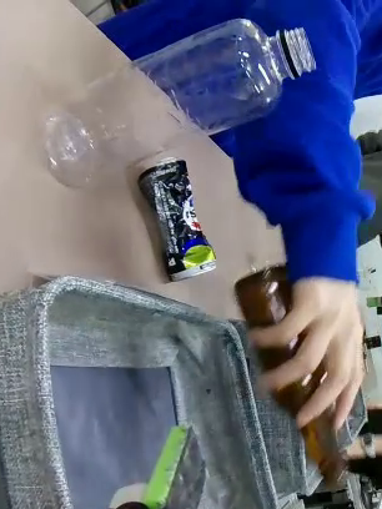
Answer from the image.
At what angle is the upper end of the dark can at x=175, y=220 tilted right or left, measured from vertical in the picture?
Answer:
left by 17°
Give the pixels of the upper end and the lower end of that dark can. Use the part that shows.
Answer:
x=158, y=162 and x=193, y=277
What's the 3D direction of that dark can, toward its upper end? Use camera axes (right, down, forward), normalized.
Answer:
(-0.31, -0.95, -0.05)
